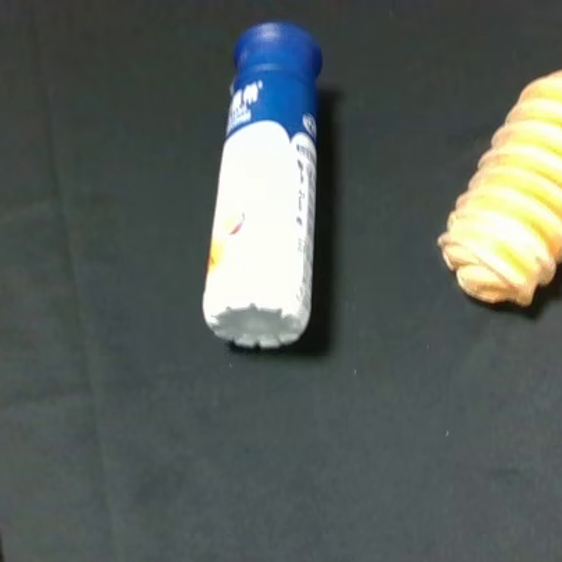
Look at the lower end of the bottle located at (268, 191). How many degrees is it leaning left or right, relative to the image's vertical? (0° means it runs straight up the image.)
Left by 5°.

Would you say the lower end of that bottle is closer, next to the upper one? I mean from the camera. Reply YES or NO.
YES

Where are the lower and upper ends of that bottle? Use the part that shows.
(253, 347) and (283, 22)

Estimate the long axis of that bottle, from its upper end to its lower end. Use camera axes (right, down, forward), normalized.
[-0.07, 0.85, -0.52]

